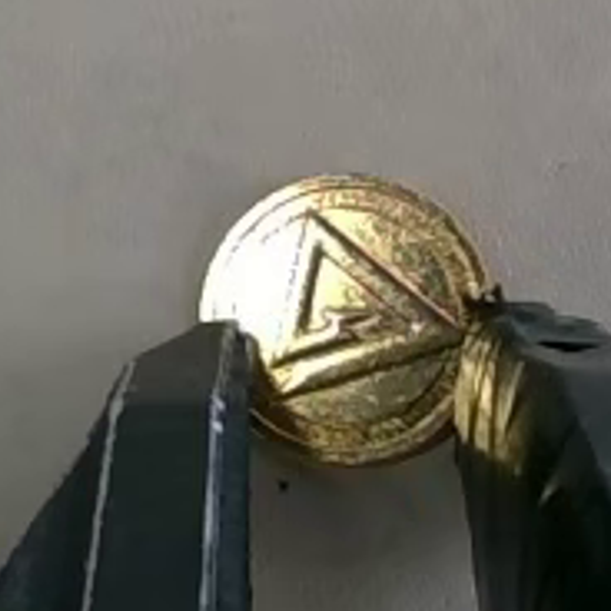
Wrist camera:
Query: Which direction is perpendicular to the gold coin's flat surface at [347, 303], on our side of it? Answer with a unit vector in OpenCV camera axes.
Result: (0.00, -0.03, -1.00)
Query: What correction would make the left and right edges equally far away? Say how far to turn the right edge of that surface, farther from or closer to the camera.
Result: Turn it closer to the camera by 2 deg
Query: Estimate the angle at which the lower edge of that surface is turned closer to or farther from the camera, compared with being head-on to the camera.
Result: Closer by 2 deg
